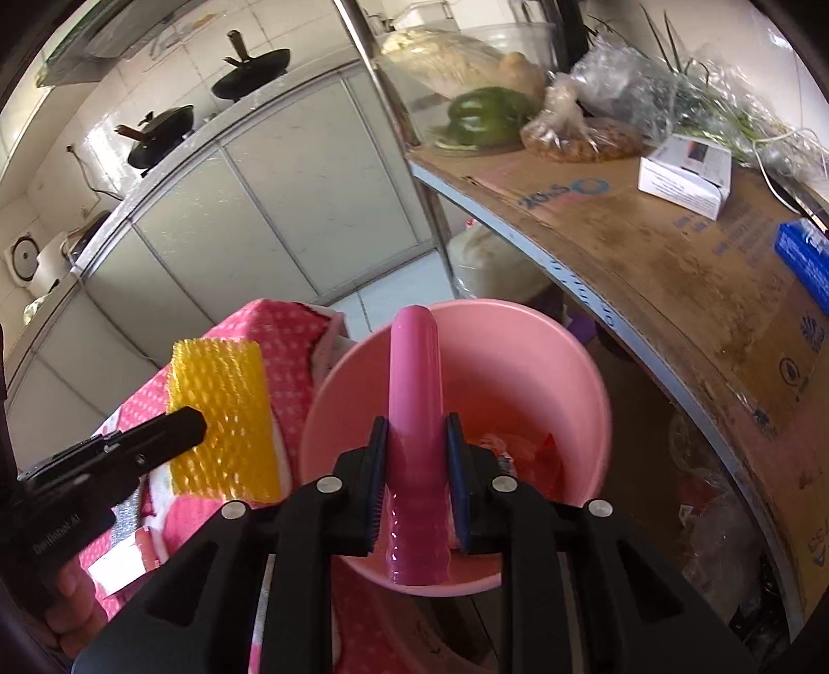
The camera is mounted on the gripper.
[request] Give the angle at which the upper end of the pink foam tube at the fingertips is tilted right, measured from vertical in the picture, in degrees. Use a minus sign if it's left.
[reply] 1
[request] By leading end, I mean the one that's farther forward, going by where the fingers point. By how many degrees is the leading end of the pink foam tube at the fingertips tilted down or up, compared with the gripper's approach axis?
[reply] Up by 45°.
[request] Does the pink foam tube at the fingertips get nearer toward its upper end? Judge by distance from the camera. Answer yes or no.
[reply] No.
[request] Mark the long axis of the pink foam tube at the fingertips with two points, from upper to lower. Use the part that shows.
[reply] column 418, row 306 and column 415, row 585
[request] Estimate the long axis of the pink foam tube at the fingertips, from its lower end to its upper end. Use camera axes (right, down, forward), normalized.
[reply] (0.01, -0.86, 0.51)
